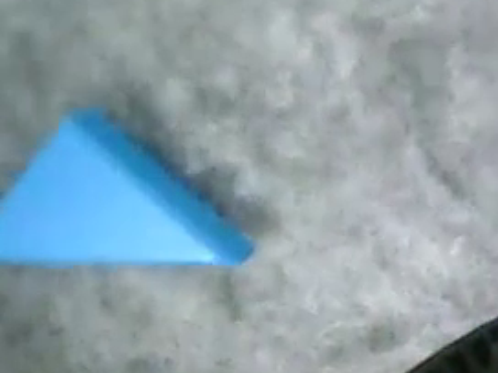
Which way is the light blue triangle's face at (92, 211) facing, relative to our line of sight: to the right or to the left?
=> left
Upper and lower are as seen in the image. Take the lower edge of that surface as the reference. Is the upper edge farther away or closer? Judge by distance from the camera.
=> closer
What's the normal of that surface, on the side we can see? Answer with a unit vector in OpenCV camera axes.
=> x=-0.42, y=0.27, z=-0.87
